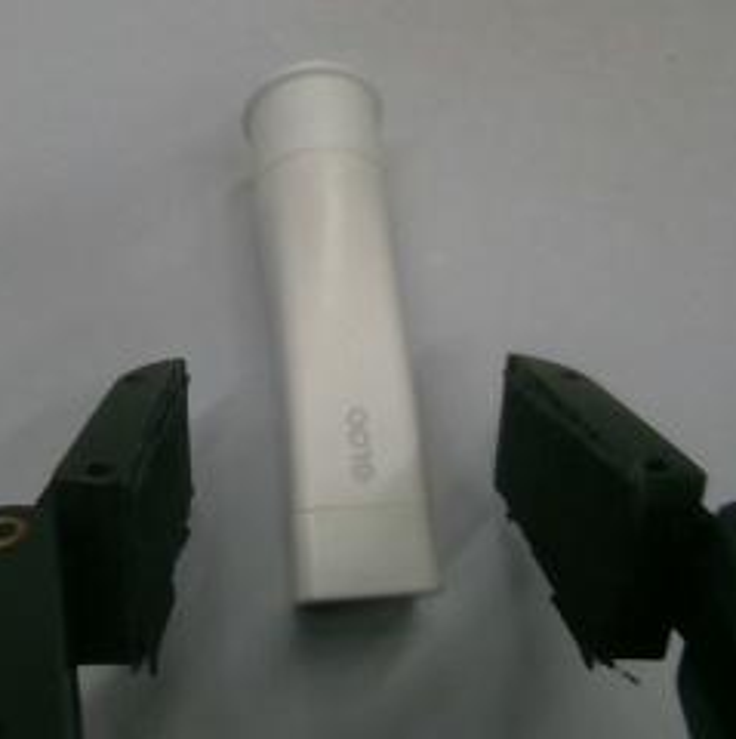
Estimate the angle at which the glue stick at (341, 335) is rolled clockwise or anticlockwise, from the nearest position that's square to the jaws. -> 5 degrees anticlockwise
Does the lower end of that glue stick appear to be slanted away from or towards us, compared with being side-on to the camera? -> towards
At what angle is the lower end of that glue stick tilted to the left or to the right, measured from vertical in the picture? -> 7 degrees right
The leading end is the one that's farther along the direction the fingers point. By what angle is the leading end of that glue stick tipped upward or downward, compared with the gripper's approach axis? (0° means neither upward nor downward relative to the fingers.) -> 51 degrees up
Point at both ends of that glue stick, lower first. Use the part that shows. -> (372, 599) and (309, 64)
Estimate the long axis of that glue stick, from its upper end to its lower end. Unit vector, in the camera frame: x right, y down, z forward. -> (0.12, 0.93, -0.36)
